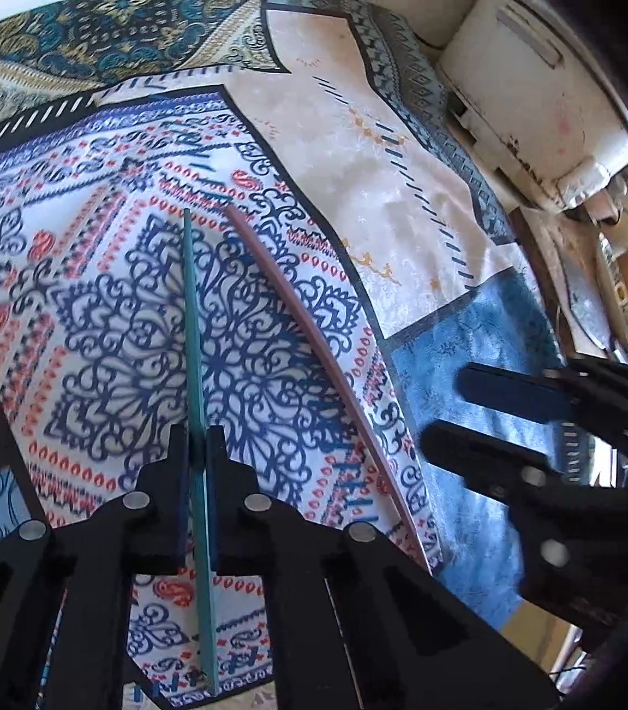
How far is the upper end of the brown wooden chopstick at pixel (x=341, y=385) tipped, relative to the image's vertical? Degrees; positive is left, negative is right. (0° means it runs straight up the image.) 29
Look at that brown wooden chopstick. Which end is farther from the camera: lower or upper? the lower end
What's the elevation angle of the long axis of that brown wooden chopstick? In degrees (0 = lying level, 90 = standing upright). 2°
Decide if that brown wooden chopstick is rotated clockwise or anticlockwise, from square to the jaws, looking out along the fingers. anticlockwise
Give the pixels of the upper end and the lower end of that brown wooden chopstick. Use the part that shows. (x=226, y=206) and (x=428, y=575)
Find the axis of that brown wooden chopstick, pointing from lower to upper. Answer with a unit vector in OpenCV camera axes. [-0.52, -0.85, -0.09]
